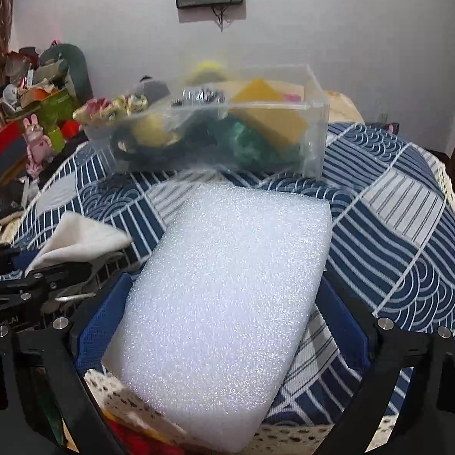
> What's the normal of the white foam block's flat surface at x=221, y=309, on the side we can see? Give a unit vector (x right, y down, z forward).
[-0.12, -0.53, -0.84]
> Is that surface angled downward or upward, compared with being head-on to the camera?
Up.
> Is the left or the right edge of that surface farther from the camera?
Left.
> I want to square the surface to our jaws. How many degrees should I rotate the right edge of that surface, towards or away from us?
Turn it away from us by 9°.
